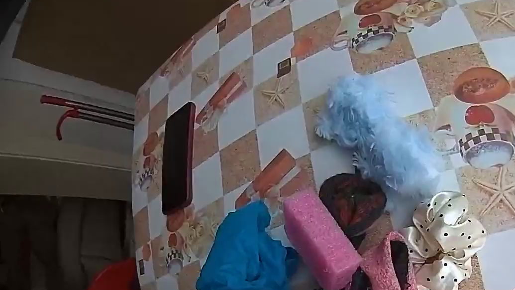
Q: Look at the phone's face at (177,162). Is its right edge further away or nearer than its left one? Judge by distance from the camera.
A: Nearer.
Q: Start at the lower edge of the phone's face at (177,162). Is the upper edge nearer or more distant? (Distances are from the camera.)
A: More distant.
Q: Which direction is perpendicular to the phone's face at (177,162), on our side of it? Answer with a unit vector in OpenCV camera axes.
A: (-0.65, -0.27, -0.72)
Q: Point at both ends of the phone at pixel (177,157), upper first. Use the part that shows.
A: (183,101) and (176,214)
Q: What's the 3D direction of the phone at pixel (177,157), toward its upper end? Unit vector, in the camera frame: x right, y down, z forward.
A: (-0.04, -0.93, 0.38)
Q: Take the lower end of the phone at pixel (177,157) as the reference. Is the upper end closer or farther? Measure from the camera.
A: Farther.
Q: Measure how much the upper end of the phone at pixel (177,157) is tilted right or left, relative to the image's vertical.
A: Right by 3 degrees.
